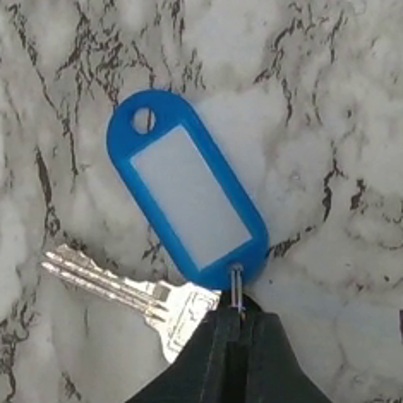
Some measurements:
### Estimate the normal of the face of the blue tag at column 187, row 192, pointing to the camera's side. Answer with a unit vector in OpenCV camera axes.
[-0.24, 0.03, -0.97]

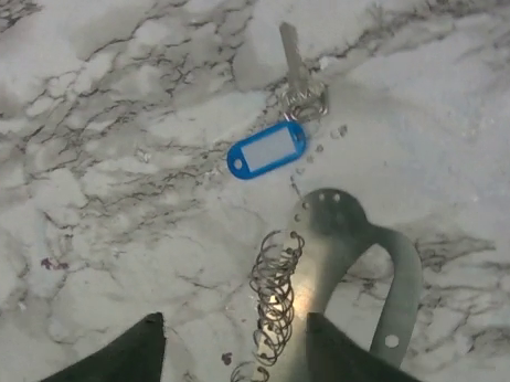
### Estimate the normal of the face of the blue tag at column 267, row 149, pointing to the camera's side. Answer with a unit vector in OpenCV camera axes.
[-0.33, 0.15, -0.93]

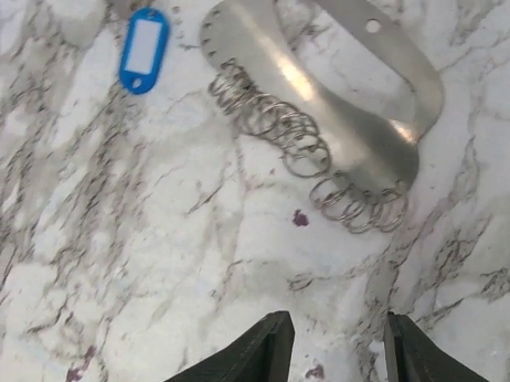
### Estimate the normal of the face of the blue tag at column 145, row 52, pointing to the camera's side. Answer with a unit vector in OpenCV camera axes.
[-0.28, -0.19, -0.94]

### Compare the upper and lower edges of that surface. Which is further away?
the upper edge

